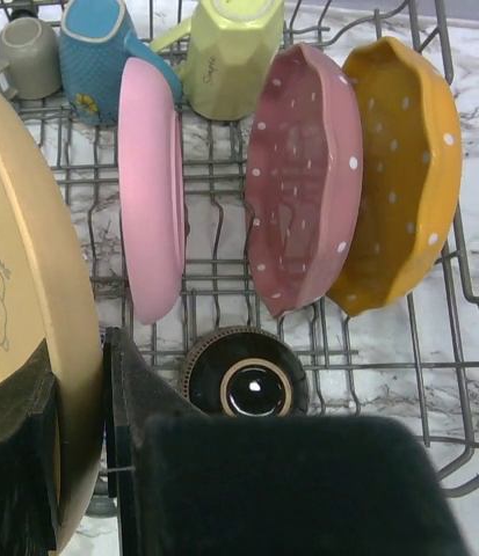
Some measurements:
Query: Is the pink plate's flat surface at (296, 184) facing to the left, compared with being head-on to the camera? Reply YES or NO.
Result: YES
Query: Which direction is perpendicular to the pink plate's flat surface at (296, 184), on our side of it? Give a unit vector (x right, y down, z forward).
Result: [-0.98, -0.01, -0.21]
